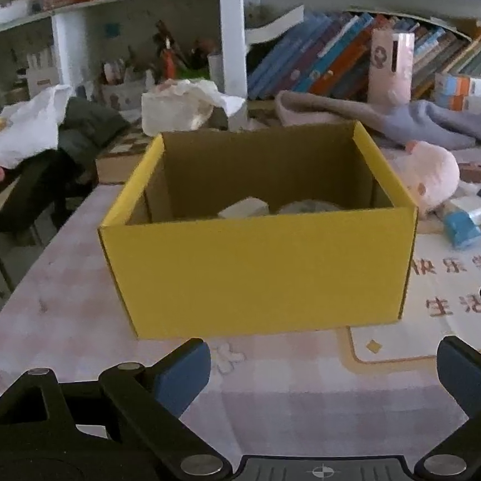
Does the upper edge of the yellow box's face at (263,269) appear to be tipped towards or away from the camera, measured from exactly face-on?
towards the camera
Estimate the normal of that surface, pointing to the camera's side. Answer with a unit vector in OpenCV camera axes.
(-0.02, 0.57, -0.82)
